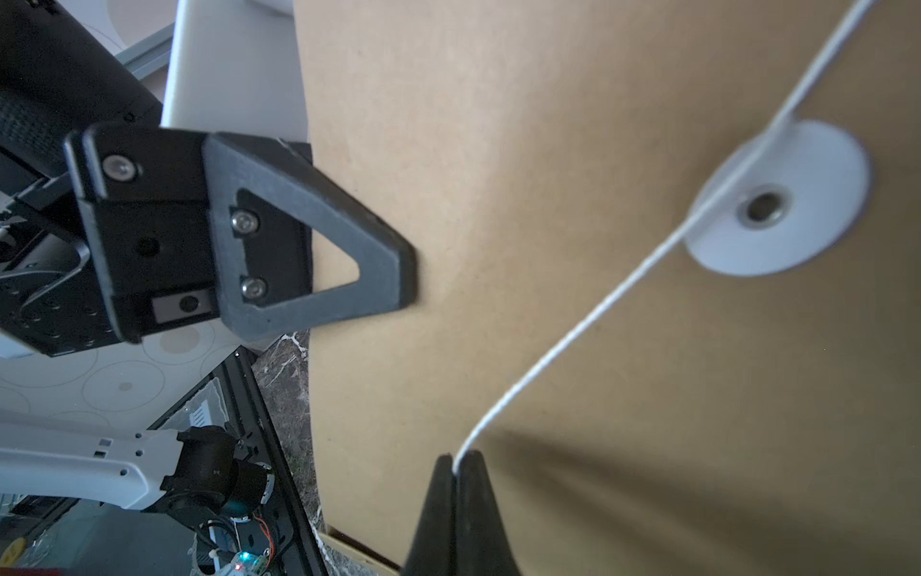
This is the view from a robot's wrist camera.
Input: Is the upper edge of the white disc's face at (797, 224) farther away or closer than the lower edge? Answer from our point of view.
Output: Closer.
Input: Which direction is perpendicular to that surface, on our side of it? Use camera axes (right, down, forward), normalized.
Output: x=-0.40, y=0.40, z=-0.82
